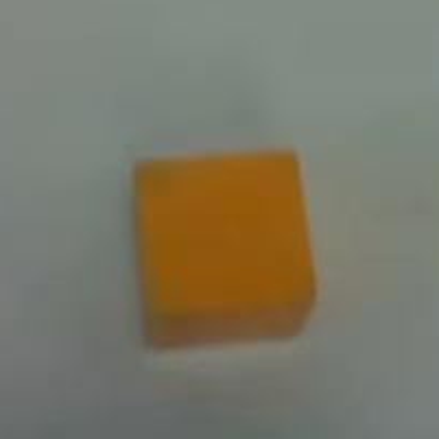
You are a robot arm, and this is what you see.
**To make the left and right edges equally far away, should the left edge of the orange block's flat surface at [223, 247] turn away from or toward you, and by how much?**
Turn it 3 deg away from me

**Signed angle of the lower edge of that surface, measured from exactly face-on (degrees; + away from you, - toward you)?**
-20

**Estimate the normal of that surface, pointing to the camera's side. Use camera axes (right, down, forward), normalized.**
x=0.05, y=-0.36, z=-0.93

